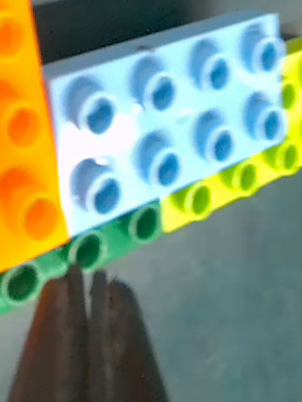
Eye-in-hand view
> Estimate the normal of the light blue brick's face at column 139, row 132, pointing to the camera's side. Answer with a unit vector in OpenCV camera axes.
(0.61, 0.22, -0.76)
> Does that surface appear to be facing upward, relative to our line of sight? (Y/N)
N
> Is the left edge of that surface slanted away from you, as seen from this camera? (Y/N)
N
